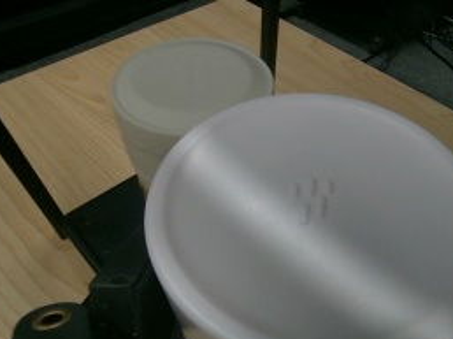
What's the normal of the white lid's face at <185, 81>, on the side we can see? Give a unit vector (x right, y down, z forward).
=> (-0.02, -0.67, -0.75)
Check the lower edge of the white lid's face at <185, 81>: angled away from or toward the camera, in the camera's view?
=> toward
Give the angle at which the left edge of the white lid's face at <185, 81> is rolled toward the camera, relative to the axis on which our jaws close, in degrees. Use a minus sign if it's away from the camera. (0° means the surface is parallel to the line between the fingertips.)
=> 3
